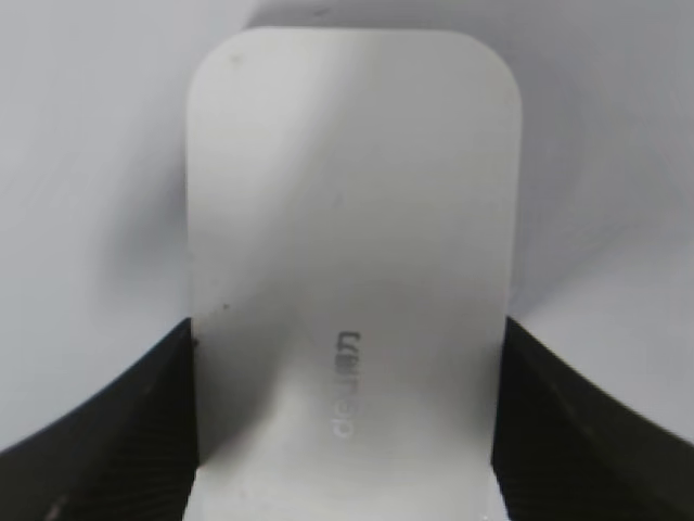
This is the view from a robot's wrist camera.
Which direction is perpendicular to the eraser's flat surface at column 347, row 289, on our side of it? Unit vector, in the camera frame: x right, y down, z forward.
[-0.03, 0.23, -0.97]
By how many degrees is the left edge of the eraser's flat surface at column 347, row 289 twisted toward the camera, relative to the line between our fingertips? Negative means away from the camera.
-3
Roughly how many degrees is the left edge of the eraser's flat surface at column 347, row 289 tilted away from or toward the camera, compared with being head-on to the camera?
2° away from the camera.
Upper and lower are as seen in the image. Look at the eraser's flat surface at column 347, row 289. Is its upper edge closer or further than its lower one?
Closer.
